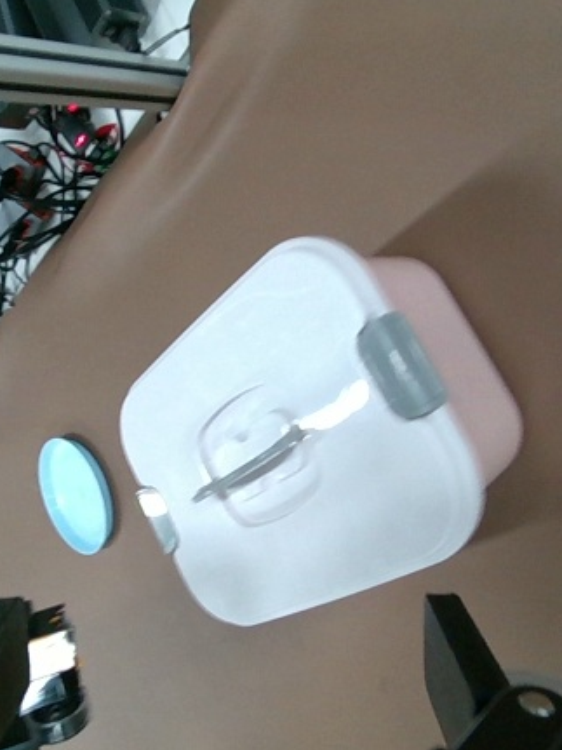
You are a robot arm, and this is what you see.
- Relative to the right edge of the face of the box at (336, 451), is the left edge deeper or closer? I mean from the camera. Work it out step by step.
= Normal (right, down, forward): [-0.67, 0.22, -0.71]
Result: deeper
